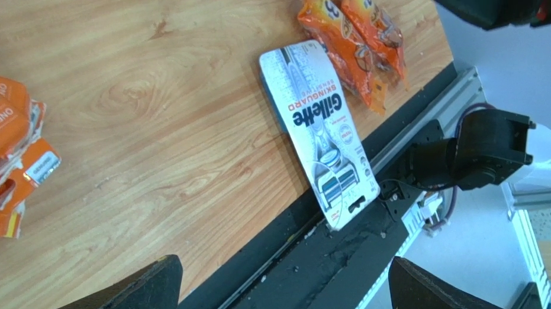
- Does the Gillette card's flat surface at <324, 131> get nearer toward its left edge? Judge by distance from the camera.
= Yes
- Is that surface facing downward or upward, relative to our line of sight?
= Upward
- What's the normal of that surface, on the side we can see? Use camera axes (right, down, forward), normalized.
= (0.62, -0.19, -0.76)
